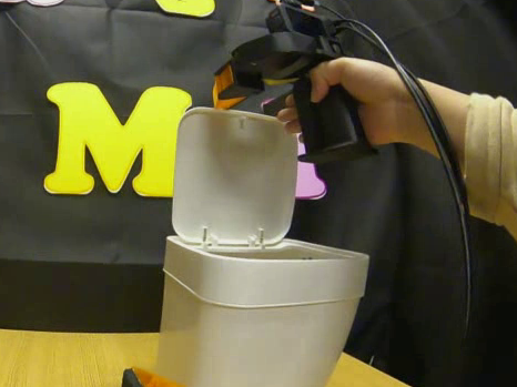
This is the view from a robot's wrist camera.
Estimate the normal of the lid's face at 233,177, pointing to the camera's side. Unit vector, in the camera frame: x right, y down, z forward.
(0.47, 0.07, -0.88)
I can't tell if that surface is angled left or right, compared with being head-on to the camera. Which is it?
right
